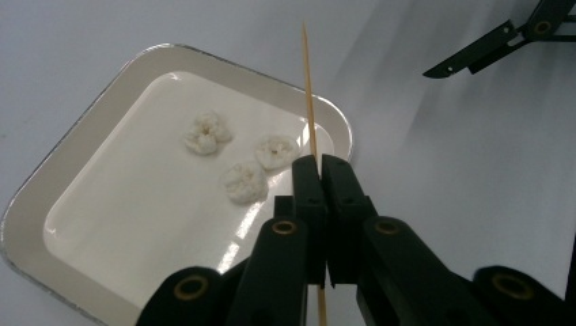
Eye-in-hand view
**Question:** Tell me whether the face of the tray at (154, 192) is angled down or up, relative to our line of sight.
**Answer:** up

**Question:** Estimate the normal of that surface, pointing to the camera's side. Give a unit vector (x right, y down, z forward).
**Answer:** [-0.03, -0.37, -0.93]

